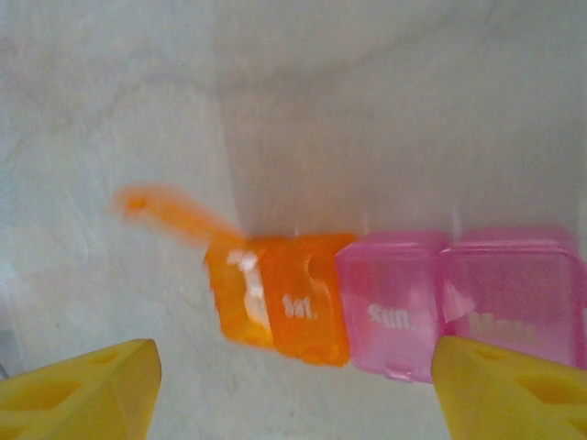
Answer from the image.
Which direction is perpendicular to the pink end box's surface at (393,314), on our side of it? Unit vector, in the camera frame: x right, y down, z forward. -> x=-0.56, y=0.22, z=-0.80
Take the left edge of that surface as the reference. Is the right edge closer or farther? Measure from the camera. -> closer
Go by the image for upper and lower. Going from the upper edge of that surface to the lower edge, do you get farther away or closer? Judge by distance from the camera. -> farther away
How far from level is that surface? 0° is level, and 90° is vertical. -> 5 degrees
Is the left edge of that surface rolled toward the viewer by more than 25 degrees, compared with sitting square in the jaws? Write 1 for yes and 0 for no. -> 0
